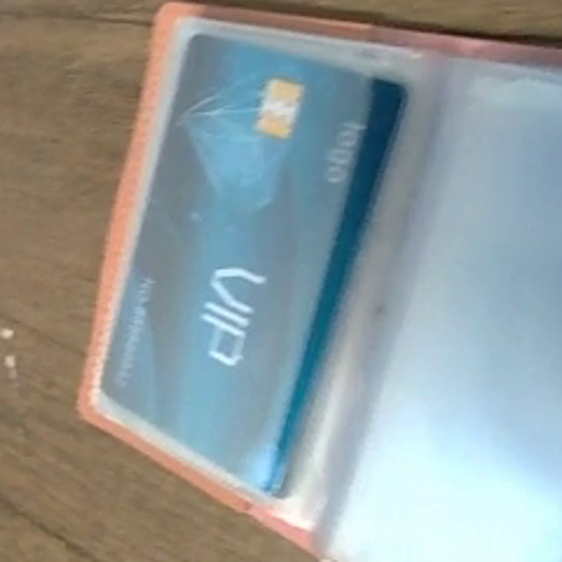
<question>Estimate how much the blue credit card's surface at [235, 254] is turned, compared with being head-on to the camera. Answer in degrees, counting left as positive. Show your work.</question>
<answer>Normal (right, down, forward): [-0.56, 0.01, -0.83]
Result: 37</answer>
